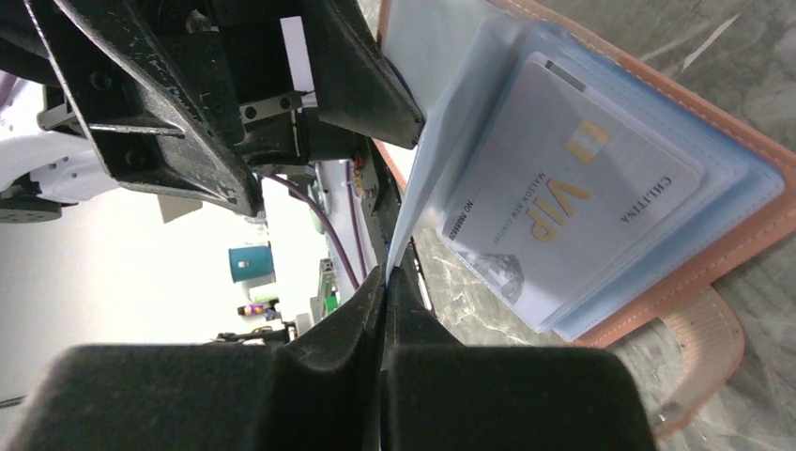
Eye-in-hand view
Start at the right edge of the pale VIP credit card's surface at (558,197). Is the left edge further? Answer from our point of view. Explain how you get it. Normal (right, down, forward): (-0.77, 0.34, -0.54)
Result: Yes.
